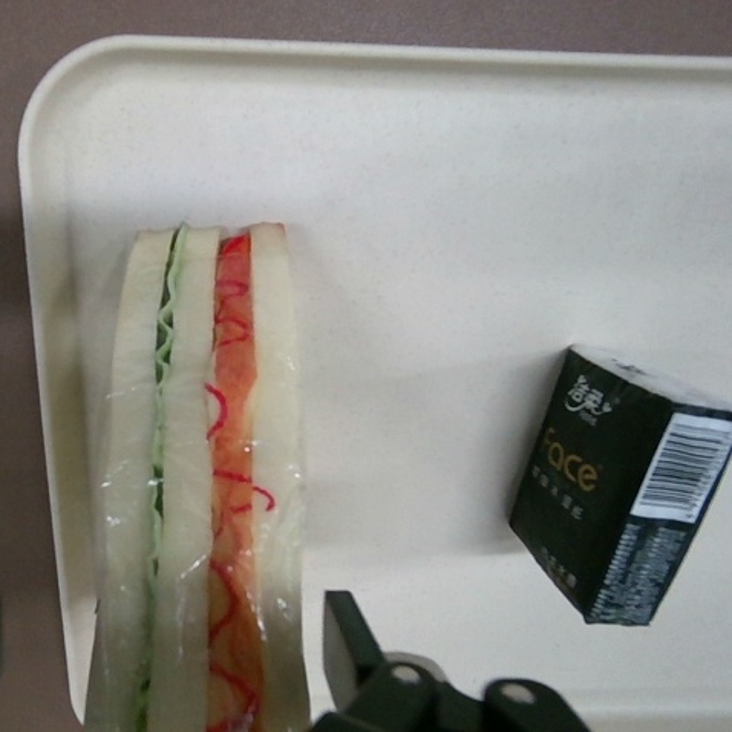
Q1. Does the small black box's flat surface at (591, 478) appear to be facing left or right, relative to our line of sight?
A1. left

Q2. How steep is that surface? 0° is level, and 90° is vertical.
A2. 89°

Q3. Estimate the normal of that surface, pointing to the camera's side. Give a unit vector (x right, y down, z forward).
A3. (-0.96, -0.14, -0.26)

